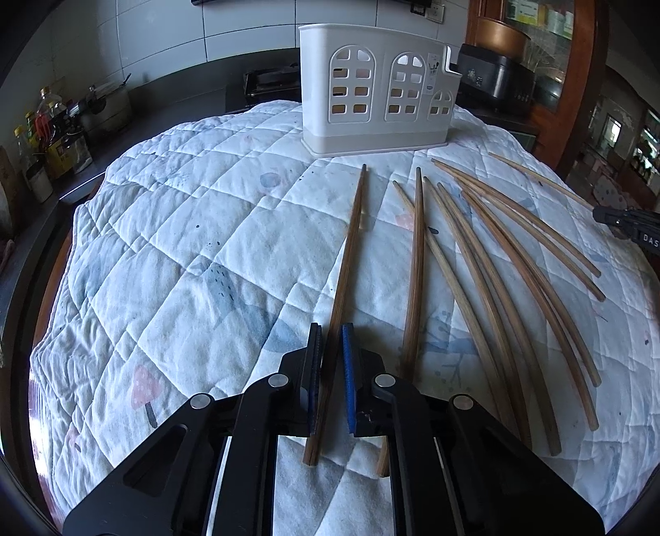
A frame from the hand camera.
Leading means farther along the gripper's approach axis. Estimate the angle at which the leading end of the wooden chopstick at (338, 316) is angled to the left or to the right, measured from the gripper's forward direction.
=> 12° right
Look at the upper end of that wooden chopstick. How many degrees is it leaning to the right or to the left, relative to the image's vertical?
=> 10° right
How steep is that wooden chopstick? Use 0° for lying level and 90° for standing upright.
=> 0°
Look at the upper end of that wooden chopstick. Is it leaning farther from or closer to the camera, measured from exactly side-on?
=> farther
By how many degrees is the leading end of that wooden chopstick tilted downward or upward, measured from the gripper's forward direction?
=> 37° up
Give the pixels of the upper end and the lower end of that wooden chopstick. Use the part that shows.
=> (362, 164) and (310, 465)
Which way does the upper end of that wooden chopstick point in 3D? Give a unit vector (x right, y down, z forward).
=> [0.17, -0.78, 0.61]
